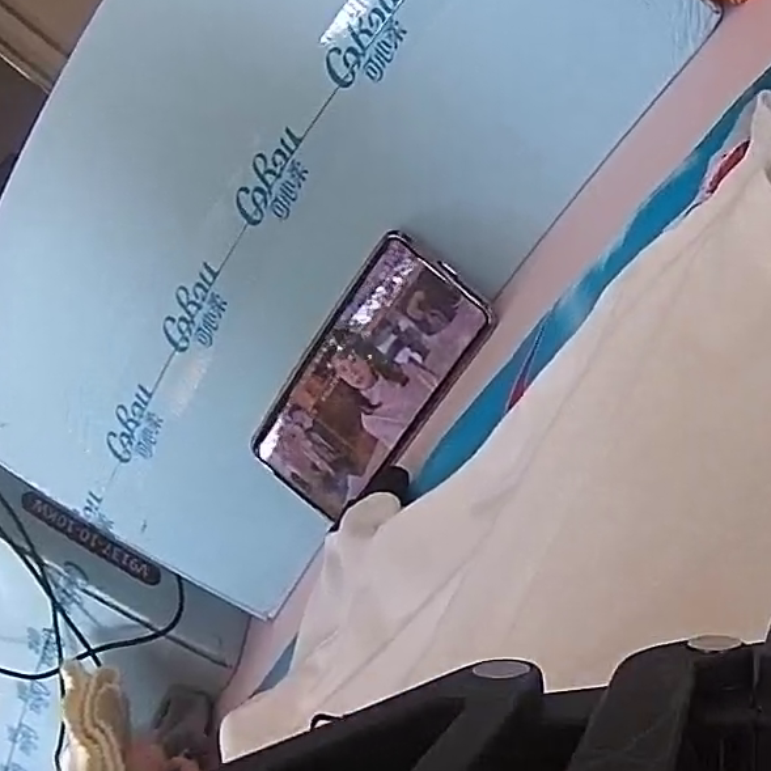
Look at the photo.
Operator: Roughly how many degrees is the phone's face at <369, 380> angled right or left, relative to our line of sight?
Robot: 22° left.
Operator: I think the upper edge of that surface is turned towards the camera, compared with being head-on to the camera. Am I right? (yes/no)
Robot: Yes.
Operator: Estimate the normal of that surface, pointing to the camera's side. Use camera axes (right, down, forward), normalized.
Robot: (-0.34, 0.28, -0.90)
